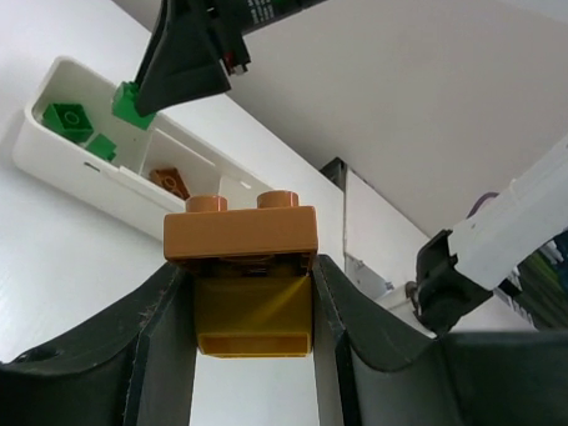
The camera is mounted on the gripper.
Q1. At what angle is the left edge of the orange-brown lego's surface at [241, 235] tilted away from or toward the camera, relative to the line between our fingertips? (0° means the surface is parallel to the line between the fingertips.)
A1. away from the camera by 2°

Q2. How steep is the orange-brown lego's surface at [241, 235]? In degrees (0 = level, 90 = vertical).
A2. 49°

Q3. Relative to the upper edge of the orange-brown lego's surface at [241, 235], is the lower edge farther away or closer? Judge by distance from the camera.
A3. closer

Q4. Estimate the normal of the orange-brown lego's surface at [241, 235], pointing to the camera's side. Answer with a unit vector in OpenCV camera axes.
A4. (-0.02, -0.30, -0.96)

